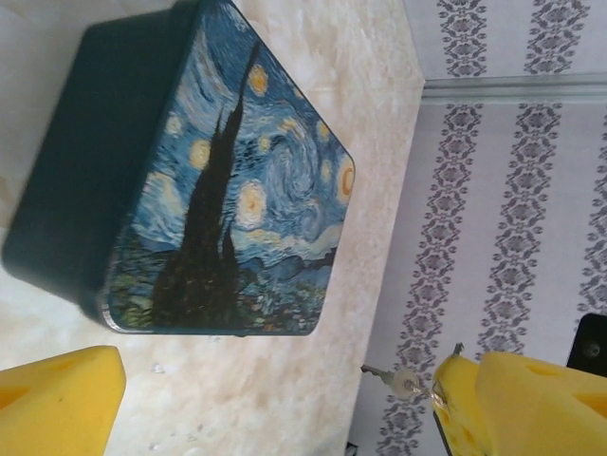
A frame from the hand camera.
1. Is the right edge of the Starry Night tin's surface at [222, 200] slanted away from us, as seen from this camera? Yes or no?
yes
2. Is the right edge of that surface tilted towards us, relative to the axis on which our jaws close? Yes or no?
no
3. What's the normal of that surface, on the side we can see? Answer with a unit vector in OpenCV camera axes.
[0.87, 0.15, -0.47]
